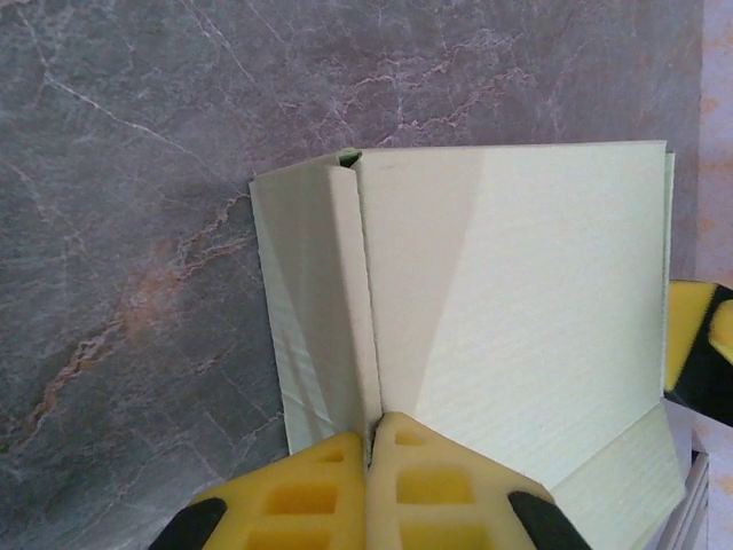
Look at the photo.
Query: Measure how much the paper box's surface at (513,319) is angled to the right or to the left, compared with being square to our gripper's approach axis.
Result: right by 40 degrees
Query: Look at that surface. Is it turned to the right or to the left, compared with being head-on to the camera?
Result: right
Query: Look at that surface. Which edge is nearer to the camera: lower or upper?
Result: upper
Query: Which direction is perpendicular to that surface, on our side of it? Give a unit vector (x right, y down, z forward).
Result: (0.61, 0.08, -0.79)
